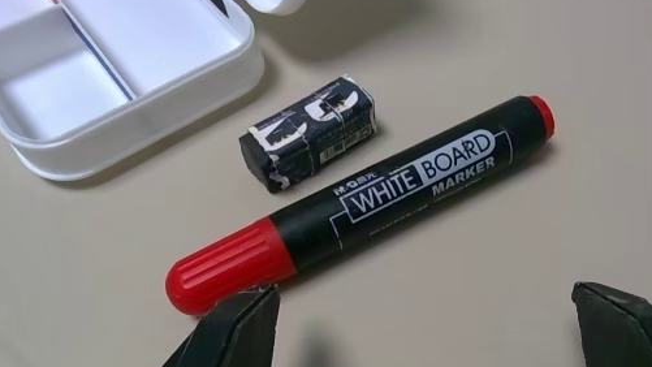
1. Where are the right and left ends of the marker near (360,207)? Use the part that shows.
(550,111) and (171,303)
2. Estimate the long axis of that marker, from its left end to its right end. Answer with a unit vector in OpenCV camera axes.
[0.88, -0.43, 0.18]
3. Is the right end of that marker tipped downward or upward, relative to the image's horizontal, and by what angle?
up by 27 deg
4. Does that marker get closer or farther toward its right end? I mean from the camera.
farther
